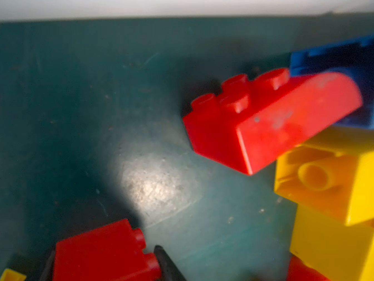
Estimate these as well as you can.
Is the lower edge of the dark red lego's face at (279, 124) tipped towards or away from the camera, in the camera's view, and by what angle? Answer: Away by 11 degrees.
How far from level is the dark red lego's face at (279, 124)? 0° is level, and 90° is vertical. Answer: 5 degrees.
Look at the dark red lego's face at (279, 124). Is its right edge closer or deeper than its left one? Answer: Deeper.
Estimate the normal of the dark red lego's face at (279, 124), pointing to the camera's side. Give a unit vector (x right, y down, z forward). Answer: x=0.50, y=0.19, z=-0.85
